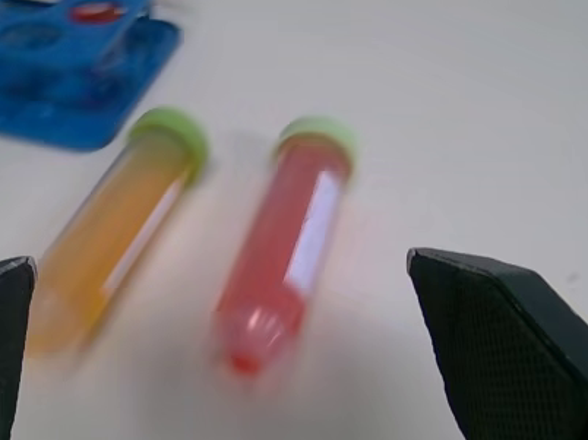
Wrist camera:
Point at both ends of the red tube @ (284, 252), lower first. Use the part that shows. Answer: (238, 373) and (332, 126)
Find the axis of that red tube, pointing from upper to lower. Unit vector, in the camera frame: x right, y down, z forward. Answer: (-0.25, 0.67, -0.70)
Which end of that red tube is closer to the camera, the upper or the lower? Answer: lower
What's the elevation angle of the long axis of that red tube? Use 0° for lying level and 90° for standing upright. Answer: 3°
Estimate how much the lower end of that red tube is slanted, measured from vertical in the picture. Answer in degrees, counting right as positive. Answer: -21
